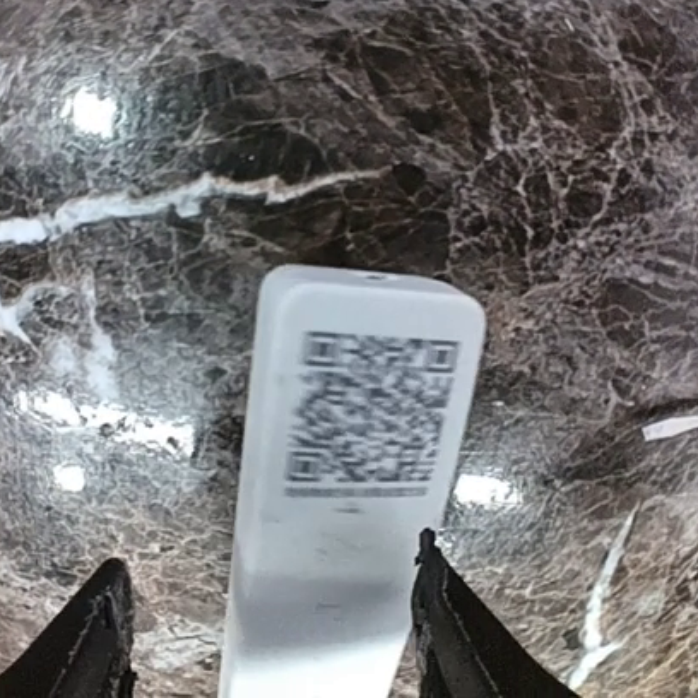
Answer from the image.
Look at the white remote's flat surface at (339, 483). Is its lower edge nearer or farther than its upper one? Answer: farther
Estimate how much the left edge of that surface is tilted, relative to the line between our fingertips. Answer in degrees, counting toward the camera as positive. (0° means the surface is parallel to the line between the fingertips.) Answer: -2
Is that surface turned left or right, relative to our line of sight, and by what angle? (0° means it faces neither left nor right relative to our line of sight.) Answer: 4 deg right
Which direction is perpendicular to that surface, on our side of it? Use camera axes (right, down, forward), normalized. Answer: (0.08, 0.25, -0.96)
